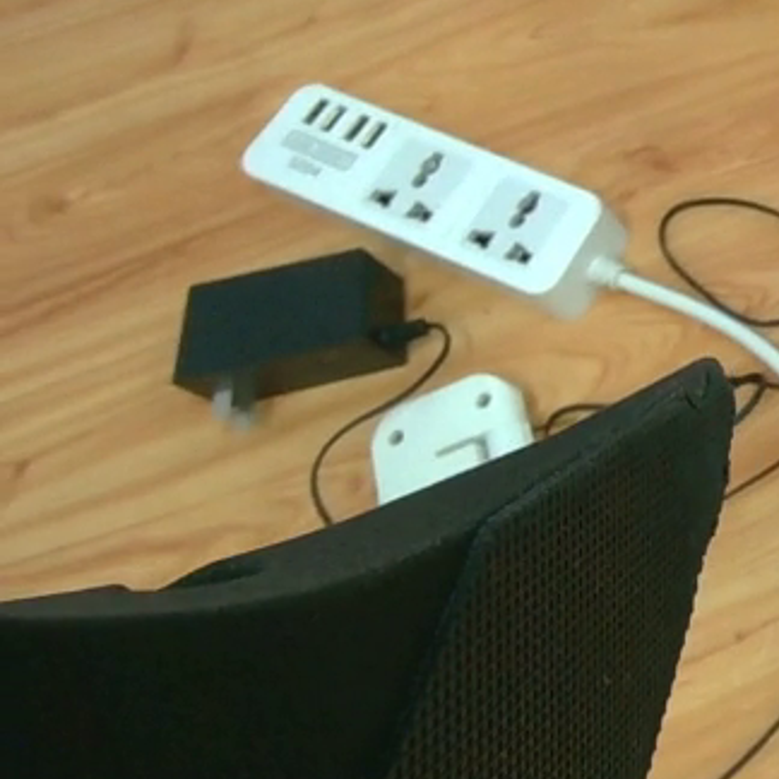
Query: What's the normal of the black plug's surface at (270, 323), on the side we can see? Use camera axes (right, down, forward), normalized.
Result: [-0.51, -0.32, -0.80]
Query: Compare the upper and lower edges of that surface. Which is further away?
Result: Upper.
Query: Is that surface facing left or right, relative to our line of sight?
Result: Left.
